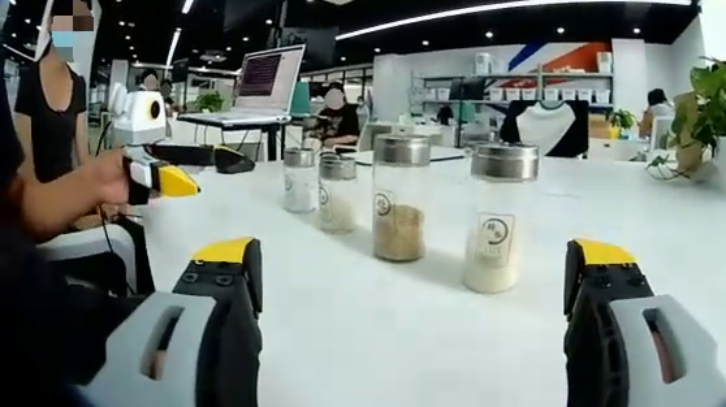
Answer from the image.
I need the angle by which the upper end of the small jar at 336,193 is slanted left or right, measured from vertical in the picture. 0°
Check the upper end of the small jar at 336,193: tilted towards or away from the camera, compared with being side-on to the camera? towards the camera
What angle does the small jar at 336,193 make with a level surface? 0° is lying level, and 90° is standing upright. 88°
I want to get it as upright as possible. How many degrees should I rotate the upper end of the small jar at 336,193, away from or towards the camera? turn it 1° towards the camera
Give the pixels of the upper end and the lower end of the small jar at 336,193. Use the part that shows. 336,154 and 337,232
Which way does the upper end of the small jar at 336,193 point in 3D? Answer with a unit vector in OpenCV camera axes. x=0.02, y=-0.96, z=-0.29
